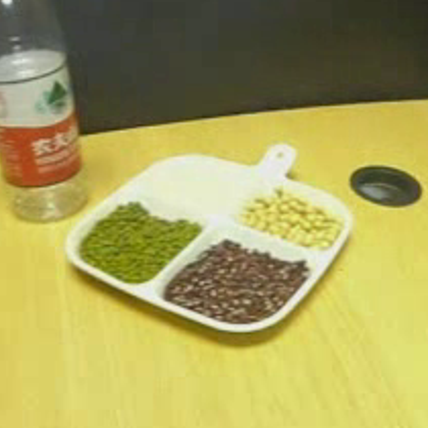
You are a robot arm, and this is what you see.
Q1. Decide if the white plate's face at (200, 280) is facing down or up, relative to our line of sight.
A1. up

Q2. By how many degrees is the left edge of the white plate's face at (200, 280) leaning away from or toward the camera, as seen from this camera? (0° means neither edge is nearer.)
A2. away from the camera by 6°

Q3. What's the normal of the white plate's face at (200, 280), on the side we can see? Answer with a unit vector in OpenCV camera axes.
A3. (-0.07, -0.78, -0.62)

